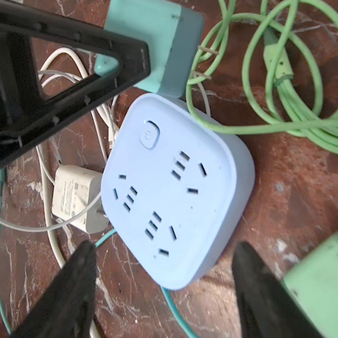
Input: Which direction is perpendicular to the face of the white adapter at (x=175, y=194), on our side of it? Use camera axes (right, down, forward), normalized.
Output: [-0.61, 0.06, -0.79]
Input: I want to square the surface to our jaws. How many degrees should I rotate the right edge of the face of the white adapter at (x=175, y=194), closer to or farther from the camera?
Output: turn it 40 degrees farther from the camera
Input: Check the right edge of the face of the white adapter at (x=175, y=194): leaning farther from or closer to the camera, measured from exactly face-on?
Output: closer
